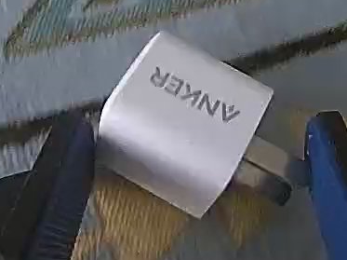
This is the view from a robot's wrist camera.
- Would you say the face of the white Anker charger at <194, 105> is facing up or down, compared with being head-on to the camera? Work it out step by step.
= Normal (right, down, forward): x=0.12, y=-0.37, z=-0.92
Result: Up
